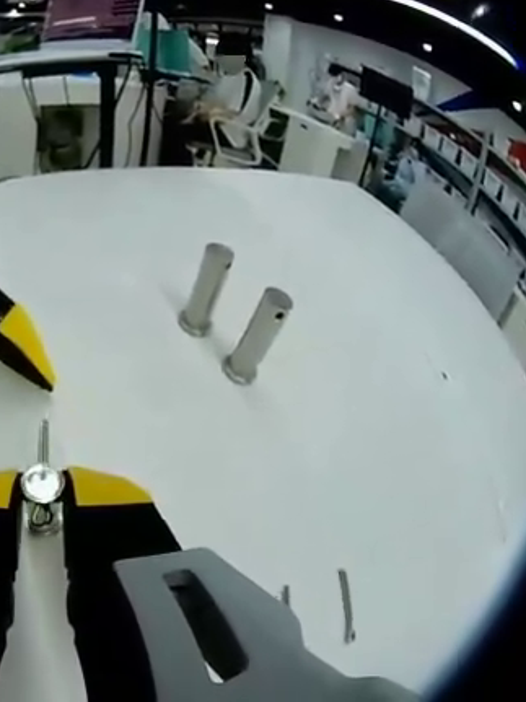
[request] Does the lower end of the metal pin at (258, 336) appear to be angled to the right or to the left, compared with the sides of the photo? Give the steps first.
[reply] Ends: lower (232, 380); upper (280, 291)
Result: Left
